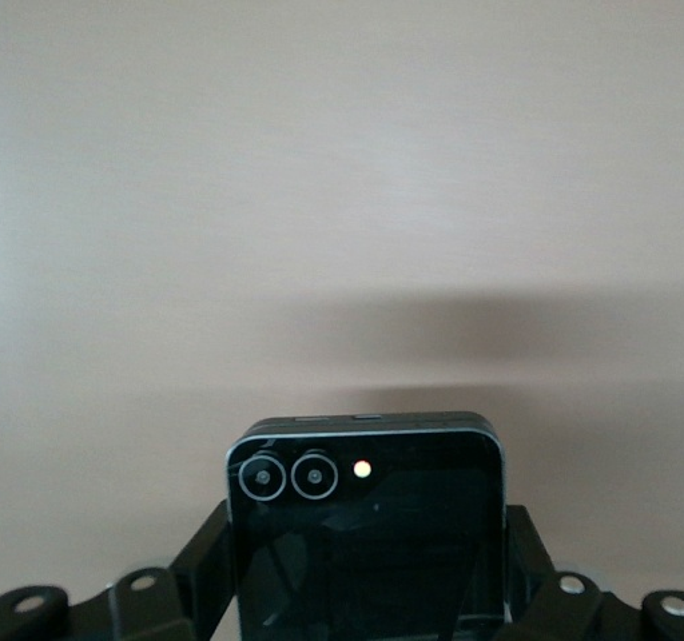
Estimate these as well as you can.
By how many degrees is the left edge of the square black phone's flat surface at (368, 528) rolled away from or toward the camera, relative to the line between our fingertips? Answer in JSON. {"direction": "none", "degrees": 0}
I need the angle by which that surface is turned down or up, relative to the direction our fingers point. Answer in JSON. {"direction": "none", "degrees": 0}
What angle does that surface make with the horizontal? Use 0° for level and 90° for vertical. 5°
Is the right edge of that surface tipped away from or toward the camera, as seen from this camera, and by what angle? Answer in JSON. {"direction": "toward", "degrees": 4}
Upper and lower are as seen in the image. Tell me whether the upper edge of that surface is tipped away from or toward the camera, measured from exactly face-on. toward
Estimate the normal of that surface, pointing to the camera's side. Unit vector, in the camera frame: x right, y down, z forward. x=-0.12, y=0.08, z=-0.99
